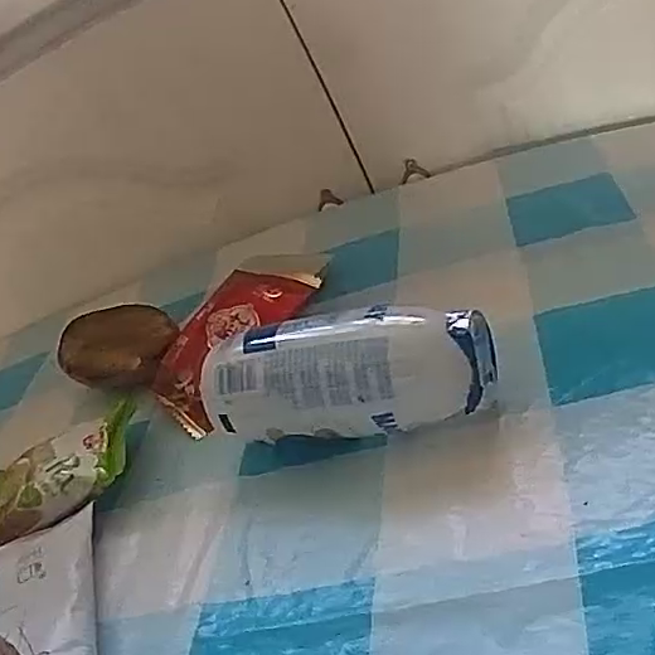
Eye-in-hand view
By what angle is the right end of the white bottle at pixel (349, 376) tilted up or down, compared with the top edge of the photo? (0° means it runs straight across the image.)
up by 7 deg
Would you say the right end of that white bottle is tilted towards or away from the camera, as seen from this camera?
towards the camera
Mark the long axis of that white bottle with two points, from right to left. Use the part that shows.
(495, 360) and (202, 394)
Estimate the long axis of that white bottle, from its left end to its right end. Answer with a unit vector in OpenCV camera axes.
x=0.91, y=-0.14, z=-0.39
